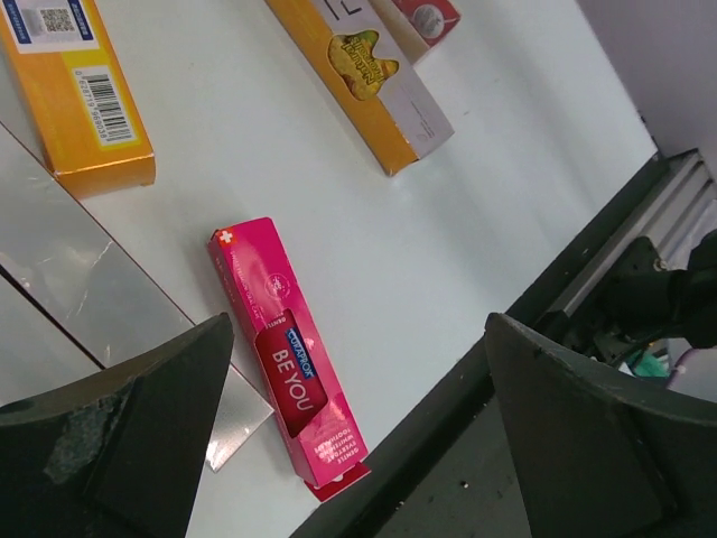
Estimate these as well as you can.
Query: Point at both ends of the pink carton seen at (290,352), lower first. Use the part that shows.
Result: (344,490) and (240,222)
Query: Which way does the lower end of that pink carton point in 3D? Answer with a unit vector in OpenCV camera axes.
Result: [0.35, 0.94, 0.04]
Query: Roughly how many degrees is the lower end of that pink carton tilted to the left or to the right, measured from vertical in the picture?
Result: right by 21°
